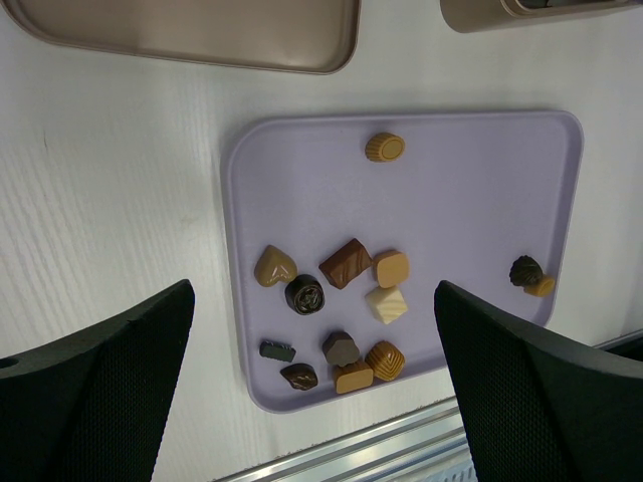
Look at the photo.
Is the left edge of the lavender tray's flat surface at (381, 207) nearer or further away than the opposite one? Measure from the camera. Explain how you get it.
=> Normal (right, down, forward): (0.36, 0.29, -0.89)
Result: Nearer
